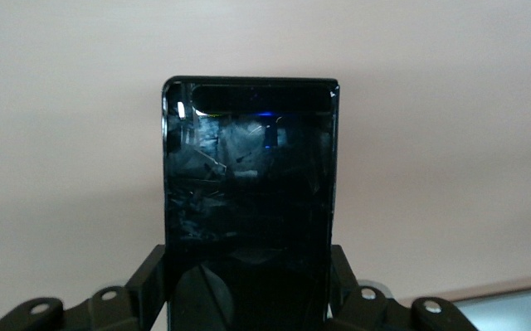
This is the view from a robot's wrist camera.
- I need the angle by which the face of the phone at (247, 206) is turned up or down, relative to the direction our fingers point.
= 2 degrees down
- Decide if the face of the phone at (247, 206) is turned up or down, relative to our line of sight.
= Down
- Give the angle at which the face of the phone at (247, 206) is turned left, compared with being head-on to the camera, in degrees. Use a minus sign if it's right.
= 4
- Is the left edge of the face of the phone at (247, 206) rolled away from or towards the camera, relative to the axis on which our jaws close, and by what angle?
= 0 degrees
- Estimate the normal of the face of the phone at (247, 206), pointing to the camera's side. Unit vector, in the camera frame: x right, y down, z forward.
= x=-0.01, y=0.21, z=-0.98
